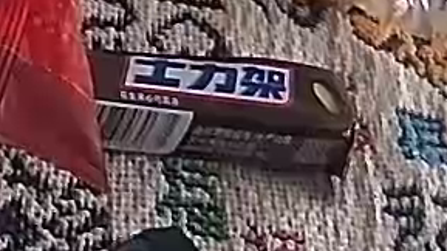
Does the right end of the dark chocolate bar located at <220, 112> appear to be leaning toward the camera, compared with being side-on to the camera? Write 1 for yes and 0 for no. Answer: 0
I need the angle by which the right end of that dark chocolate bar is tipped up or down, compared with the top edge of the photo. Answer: down by 7°
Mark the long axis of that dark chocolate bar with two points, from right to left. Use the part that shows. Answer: <355, 127> and <83, 96>
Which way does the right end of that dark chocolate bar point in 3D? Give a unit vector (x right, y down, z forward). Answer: (0.89, 0.11, 0.45)
